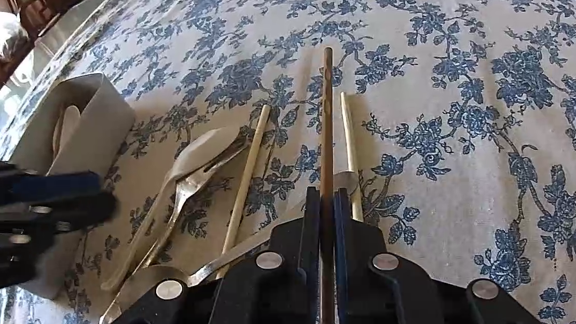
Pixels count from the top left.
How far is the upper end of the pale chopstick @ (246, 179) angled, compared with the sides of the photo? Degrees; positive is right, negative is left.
15
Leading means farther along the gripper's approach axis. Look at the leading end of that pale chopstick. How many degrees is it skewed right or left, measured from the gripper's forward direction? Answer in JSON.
{"direction": "right", "degrees": 8}
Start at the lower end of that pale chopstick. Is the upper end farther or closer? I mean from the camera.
Farther
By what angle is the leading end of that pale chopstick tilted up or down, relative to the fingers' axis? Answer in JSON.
{"direction": "up", "degrees": 36}
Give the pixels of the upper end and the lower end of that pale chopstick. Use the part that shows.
(268, 104) and (226, 254)
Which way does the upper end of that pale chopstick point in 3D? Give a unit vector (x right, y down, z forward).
[0.18, -0.84, 0.51]
